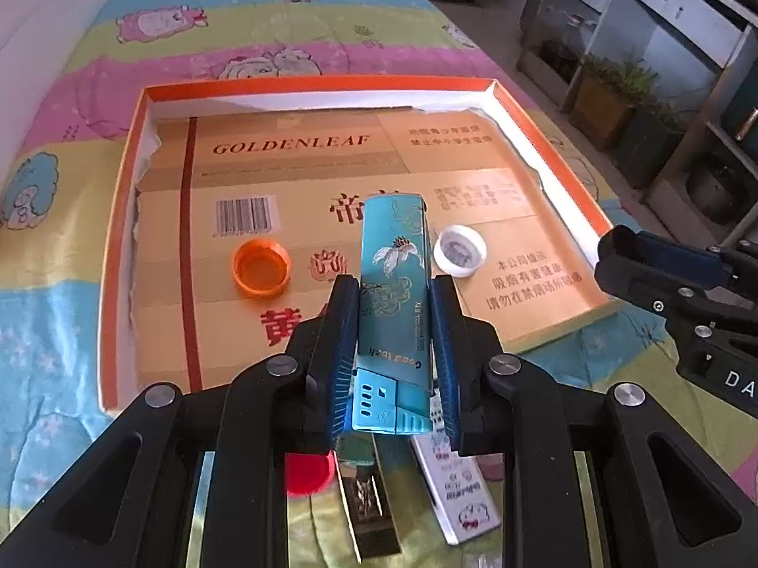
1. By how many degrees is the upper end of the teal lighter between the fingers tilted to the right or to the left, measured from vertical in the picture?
0 degrees.
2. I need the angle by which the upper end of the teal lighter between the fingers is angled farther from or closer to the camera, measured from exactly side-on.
20 degrees farther from the camera.
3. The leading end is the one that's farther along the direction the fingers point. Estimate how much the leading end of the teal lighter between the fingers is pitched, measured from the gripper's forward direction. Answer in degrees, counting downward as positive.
-38
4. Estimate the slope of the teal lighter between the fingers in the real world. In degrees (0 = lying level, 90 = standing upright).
9 degrees.
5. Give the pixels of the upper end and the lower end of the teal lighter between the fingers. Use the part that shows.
column 394, row 193 and column 395, row 434
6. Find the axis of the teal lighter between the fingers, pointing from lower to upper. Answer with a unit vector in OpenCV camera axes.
[0.02, -0.92, 0.38]
